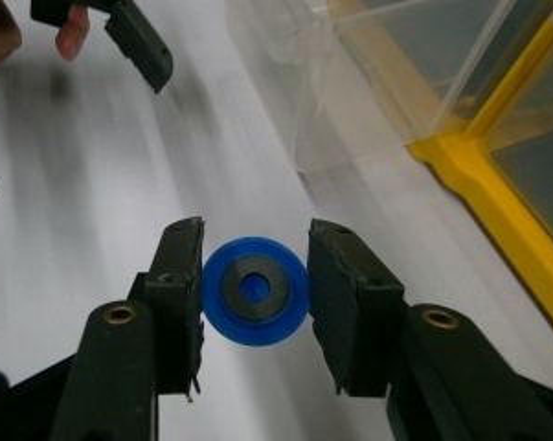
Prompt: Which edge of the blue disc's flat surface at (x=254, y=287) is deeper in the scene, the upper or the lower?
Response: The upper edge

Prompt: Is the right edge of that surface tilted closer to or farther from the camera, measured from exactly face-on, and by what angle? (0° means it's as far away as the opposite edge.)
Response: Farther from the camera by 4 degrees

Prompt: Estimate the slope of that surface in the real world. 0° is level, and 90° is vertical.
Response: 8 degrees

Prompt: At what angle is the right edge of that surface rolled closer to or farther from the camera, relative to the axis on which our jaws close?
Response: Closer to the camera by 1 degree

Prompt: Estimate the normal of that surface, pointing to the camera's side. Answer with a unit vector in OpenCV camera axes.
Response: x=0.13, y=-0.36, z=-0.93

